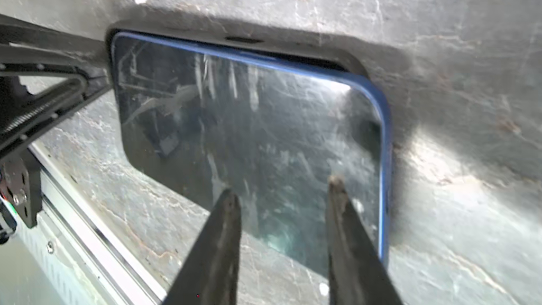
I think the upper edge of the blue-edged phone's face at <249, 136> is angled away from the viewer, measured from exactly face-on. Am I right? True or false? False.
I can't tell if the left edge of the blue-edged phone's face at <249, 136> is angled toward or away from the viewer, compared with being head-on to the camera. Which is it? Away.
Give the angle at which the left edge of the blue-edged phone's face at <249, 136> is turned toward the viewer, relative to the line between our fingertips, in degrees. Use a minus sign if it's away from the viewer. -34
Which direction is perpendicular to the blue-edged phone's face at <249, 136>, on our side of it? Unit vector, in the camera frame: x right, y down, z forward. (-0.57, 0.46, -0.68)
